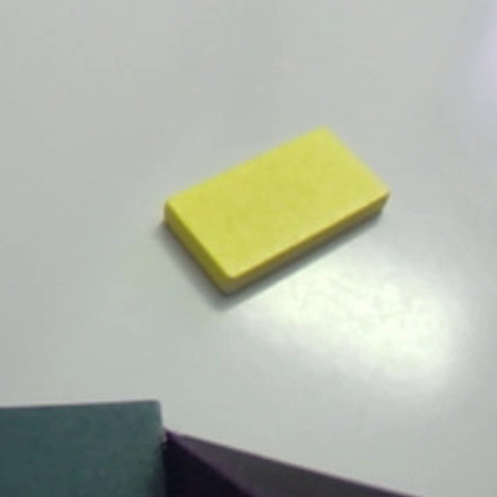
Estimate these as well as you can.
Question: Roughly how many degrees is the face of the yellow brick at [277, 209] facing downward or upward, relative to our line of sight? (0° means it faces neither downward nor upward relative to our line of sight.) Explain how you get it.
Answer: Normal (right, down, forward): (0.18, -0.57, -0.80)
Result: up by 39°

